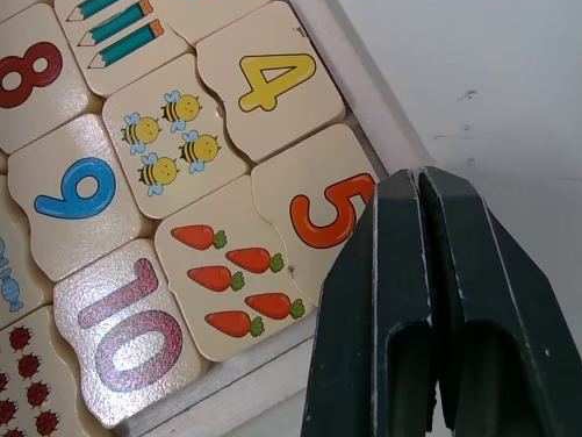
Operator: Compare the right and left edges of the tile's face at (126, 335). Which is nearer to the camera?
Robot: Right
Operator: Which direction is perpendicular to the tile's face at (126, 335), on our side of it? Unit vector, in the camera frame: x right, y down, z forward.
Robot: x=-0.25, y=-0.06, z=-0.97
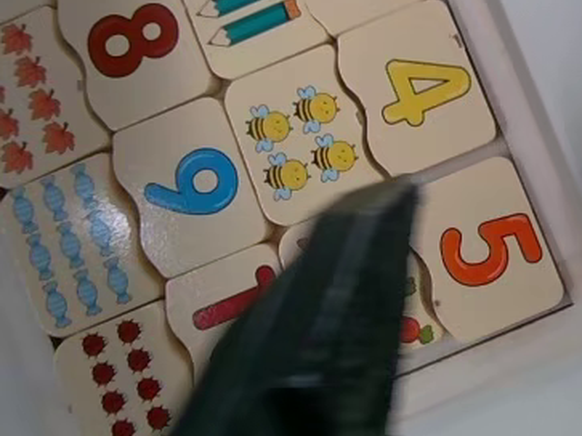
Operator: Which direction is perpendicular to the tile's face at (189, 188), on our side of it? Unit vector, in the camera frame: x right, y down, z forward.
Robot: x=-0.34, y=0.06, z=-0.94
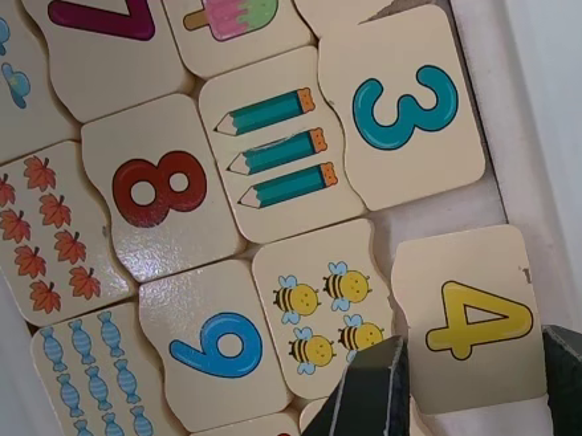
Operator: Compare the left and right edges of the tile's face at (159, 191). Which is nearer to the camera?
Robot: Right
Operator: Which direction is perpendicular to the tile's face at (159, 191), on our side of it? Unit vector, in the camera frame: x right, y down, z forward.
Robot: x=-0.29, y=0.00, z=-0.96
